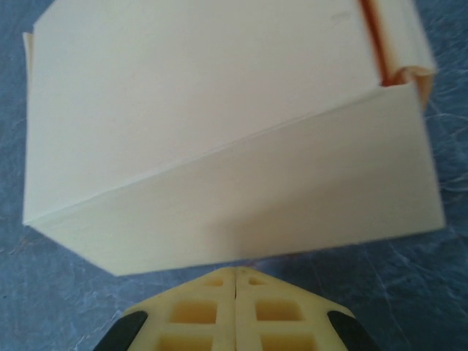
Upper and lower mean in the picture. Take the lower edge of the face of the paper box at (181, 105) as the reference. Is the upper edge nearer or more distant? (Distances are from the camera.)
more distant
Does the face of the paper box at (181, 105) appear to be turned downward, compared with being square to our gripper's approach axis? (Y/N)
N
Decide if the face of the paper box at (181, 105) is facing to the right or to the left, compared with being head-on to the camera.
left
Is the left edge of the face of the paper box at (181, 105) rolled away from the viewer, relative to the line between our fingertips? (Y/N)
Y
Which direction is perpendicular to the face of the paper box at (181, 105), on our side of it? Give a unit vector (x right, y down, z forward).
[-0.51, -0.13, -0.85]
